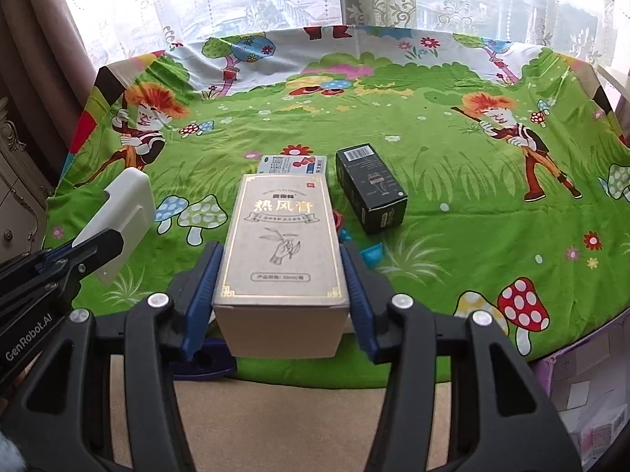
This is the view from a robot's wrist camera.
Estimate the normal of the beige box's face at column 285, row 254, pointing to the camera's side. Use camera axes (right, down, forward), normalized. x=0.07, y=-0.76, z=-0.65
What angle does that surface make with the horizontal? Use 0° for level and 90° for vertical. 17°
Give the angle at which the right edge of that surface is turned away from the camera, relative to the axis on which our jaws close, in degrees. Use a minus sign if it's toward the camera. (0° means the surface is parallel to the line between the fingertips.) 0
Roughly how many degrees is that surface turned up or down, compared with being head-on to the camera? Up by 46°
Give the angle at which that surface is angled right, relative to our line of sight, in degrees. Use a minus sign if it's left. 1
